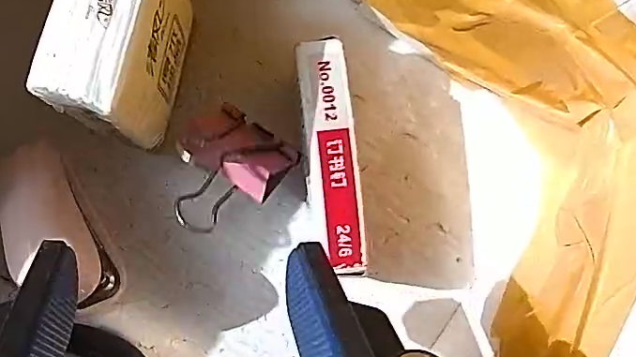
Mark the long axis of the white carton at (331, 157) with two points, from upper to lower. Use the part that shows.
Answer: (313, 40) and (344, 274)
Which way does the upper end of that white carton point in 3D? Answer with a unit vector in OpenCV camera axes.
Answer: x=-0.13, y=-0.99, z=0.09
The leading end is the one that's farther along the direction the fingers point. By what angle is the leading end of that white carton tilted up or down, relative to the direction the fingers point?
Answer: Up by 61 degrees
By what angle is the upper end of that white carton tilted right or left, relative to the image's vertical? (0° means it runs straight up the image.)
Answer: Left by 8 degrees
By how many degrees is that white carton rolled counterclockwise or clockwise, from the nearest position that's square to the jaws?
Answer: Counterclockwise by 6 degrees
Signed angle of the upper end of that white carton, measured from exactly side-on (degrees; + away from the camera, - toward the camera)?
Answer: 8
